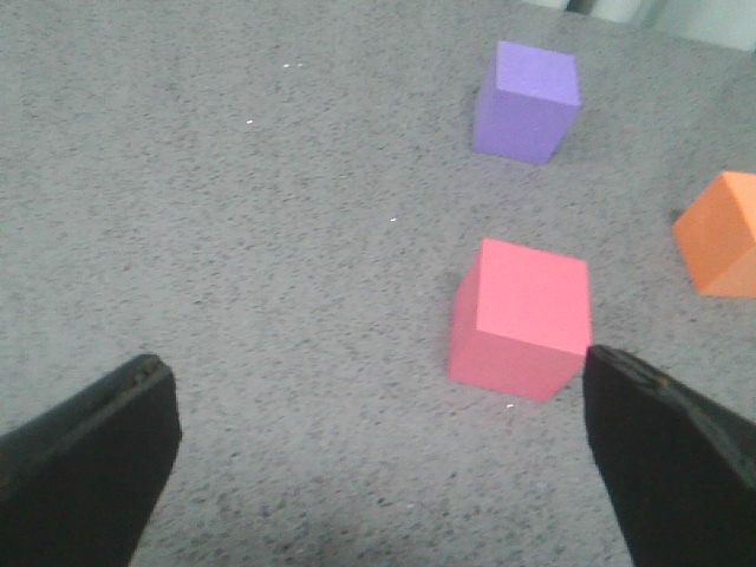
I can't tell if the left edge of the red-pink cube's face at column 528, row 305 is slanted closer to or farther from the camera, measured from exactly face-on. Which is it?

closer

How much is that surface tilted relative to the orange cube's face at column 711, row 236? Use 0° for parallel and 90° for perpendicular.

89 degrees

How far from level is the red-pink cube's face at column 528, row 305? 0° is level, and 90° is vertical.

1 degree

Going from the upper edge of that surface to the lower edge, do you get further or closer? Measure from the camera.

closer

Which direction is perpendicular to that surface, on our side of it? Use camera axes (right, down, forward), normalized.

x=0.15, y=-0.53, z=-0.84

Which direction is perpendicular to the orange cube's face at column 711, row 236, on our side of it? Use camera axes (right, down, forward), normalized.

x=-0.99, y=-0.04, z=-0.16

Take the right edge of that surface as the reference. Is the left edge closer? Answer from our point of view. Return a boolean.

false

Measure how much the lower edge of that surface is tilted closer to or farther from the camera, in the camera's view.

closer by 6 degrees

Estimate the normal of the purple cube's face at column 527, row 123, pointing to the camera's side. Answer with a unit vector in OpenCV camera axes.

x=-0.16, y=0.82, z=-0.54

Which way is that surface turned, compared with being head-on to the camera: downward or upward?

down

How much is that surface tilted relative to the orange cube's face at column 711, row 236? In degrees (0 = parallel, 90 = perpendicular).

78 degrees

